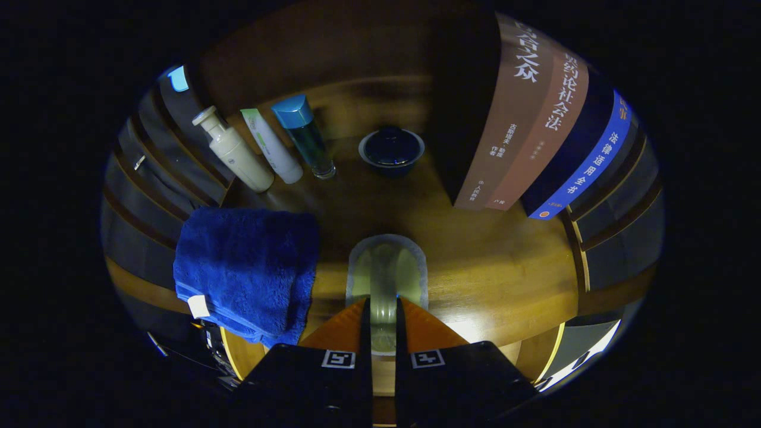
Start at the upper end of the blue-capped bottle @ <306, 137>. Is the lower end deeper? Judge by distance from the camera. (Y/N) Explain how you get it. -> Ends: lower <328, 177>; upper <286, 98>
Axis, upper to lower (right, down, forward): (0.08, 0.41, 0.91)
Result: Y
